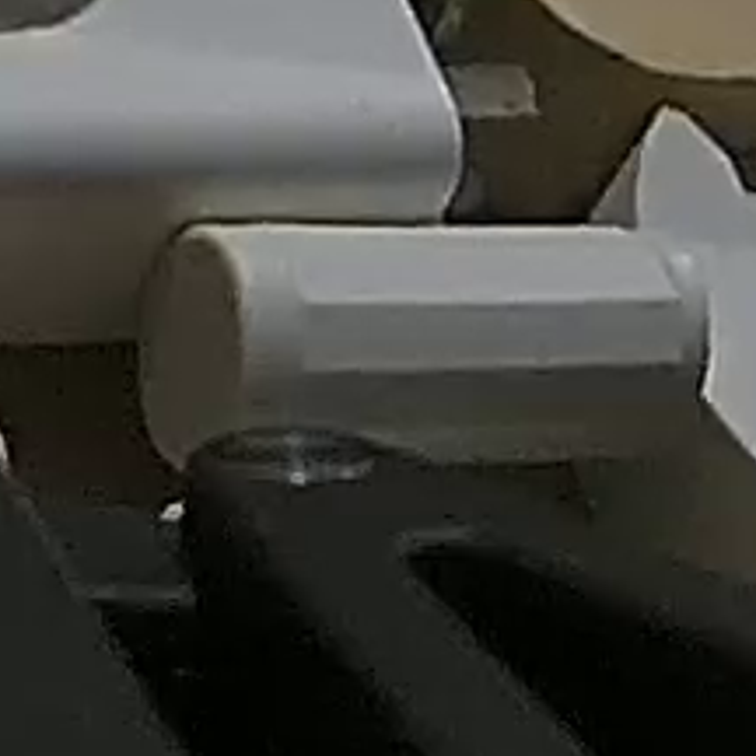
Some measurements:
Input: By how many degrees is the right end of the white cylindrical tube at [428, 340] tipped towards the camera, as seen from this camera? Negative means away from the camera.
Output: -32
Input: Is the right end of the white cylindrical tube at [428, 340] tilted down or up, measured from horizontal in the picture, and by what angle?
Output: Down by 2 deg
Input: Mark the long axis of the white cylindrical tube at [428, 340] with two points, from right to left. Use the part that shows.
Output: [714, 349] and [142, 326]
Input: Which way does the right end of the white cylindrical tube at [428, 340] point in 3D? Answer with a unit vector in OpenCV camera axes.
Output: (0.86, 0.05, 0.51)
